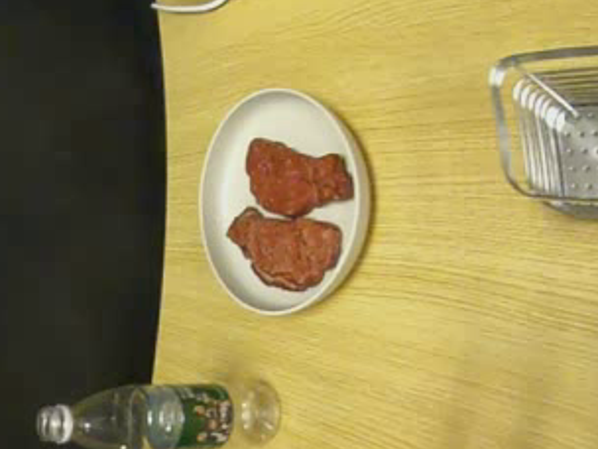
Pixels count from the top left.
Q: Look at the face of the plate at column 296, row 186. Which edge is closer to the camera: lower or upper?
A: The lower edge.
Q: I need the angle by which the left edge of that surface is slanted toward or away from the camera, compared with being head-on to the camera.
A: 43 degrees away from the camera.
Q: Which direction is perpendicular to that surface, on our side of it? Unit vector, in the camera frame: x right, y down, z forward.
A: (-0.67, -0.08, -0.74)
